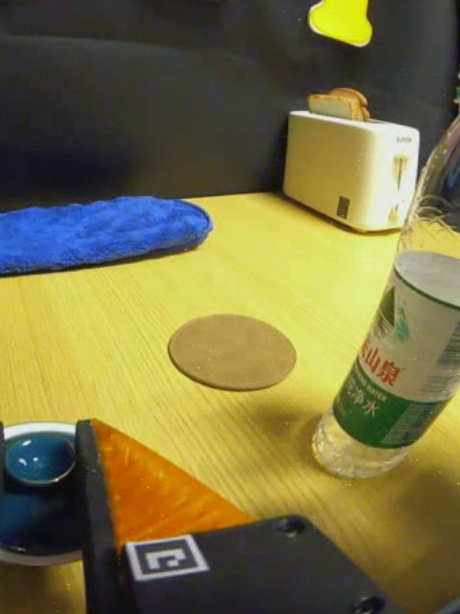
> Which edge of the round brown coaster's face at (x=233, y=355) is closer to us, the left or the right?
the left edge
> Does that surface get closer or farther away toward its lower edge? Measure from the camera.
closer
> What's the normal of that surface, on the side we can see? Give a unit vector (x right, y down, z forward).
[0.13, -0.86, -0.49]
